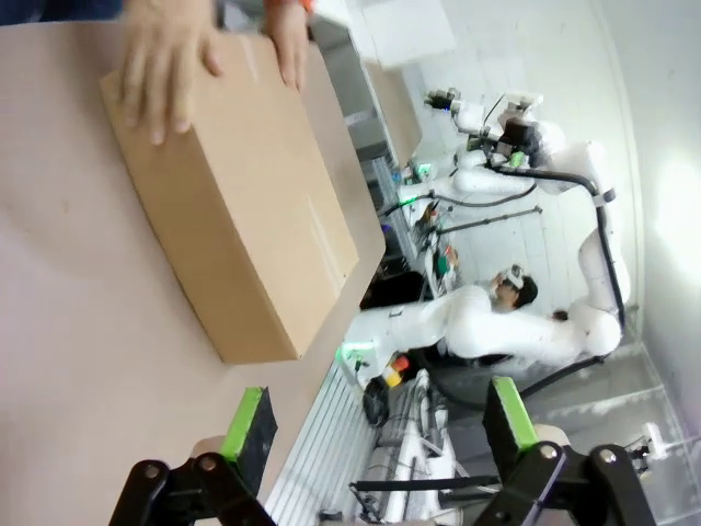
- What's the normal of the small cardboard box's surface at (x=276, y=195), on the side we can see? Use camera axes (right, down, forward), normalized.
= (0.91, -0.17, -0.38)
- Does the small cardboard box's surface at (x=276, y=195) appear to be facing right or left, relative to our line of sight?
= right
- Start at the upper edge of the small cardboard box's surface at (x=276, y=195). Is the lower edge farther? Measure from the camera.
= nope
